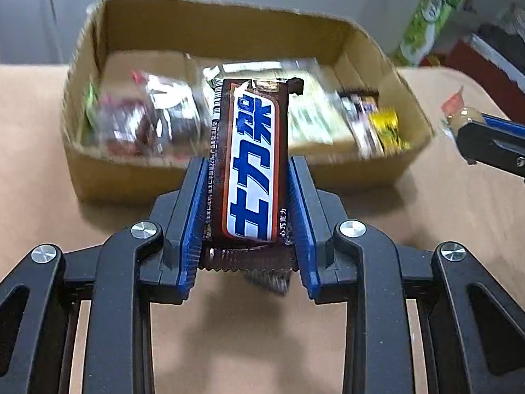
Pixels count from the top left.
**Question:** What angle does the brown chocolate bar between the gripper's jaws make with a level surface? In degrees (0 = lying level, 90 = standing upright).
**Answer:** 20°.

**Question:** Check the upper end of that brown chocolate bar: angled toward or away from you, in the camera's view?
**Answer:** Away from me.

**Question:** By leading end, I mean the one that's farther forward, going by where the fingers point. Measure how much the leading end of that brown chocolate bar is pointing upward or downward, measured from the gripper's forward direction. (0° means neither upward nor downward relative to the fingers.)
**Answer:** Upward by 43°.

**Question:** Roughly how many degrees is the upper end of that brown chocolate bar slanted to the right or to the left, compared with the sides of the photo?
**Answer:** To the right by 3°.

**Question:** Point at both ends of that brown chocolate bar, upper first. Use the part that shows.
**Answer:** (253, 77) and (244, 271)

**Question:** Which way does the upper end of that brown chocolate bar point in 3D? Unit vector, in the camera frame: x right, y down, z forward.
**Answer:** [0.03, -0.98, 0.21]

